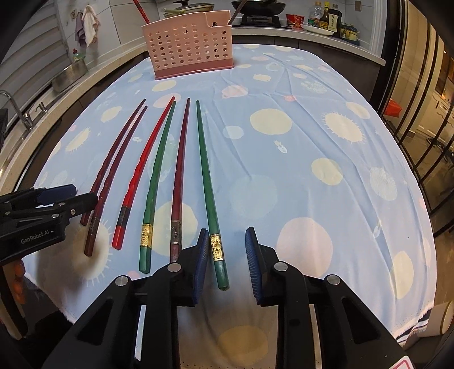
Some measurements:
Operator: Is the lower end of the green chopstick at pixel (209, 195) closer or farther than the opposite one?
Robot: Closer
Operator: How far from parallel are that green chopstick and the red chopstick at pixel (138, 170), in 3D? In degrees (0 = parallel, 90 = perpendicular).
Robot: 12 deg
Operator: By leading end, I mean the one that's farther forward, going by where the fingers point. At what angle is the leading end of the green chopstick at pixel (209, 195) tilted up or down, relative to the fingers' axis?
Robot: 42 deg up
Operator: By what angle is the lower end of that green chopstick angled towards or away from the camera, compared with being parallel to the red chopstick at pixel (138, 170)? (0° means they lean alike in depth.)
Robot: 2 deg towards the camera
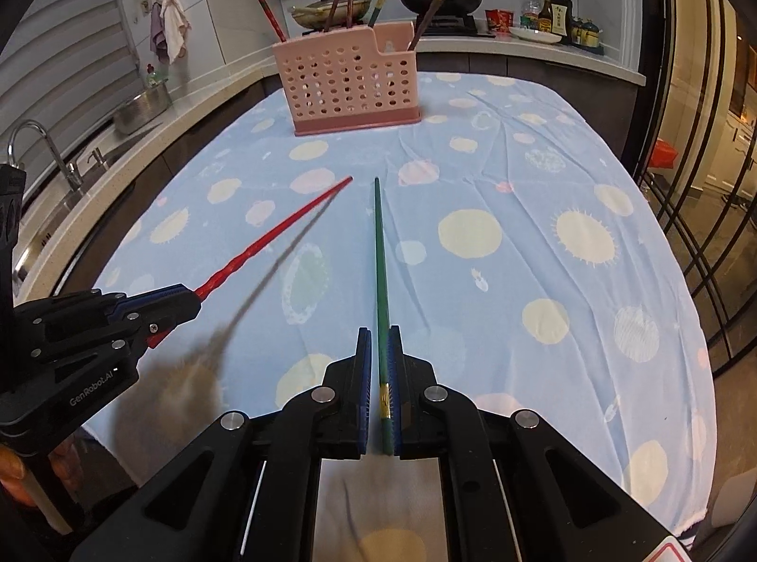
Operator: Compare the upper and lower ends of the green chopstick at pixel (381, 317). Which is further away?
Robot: The upper end
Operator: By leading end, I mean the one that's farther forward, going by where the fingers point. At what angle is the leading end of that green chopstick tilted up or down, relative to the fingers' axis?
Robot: 37 deg up
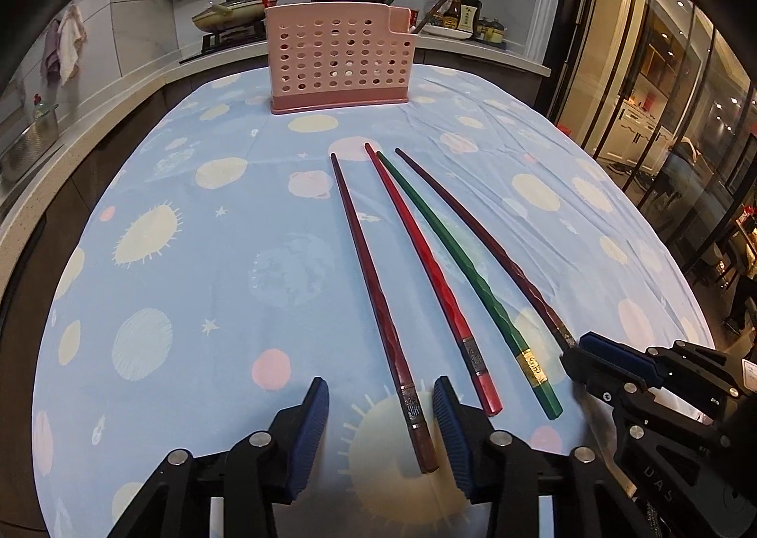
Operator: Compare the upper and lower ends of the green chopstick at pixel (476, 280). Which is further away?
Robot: The upper end
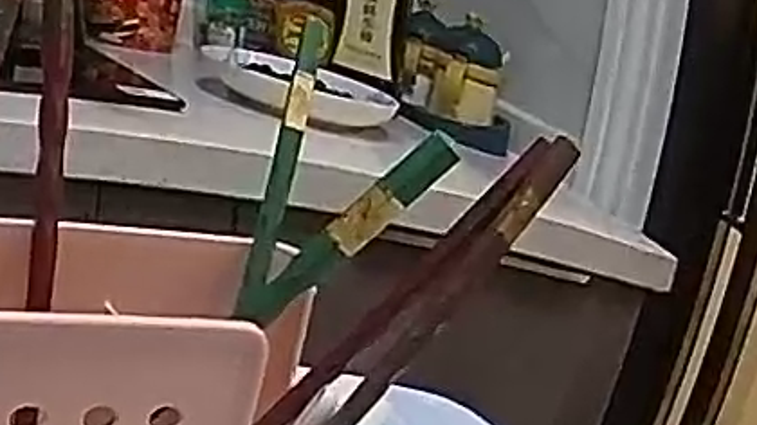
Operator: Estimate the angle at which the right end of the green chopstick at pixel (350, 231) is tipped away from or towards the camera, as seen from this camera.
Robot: 8 deg towards the camera
